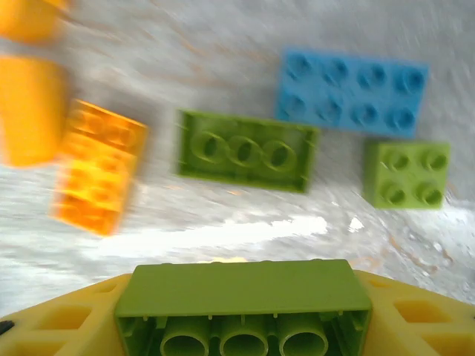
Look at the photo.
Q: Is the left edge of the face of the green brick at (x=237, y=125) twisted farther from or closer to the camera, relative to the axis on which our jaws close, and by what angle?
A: farther by 5°
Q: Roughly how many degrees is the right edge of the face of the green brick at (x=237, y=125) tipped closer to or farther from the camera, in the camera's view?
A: closer by 6°
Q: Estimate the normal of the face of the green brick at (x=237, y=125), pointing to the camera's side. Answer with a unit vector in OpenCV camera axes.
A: x=-0.10, y=0.25, z=-0.96
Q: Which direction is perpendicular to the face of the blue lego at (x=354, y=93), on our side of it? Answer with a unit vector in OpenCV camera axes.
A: x=-0.09, y=0.22, z=-0.97
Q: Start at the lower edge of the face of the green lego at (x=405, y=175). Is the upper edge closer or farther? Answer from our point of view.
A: closer
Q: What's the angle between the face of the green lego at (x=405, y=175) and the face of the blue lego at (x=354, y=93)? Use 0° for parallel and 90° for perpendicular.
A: 5°
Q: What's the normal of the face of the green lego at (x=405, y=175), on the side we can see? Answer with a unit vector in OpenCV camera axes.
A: x=-0.16, y=0.18, z=-0.97
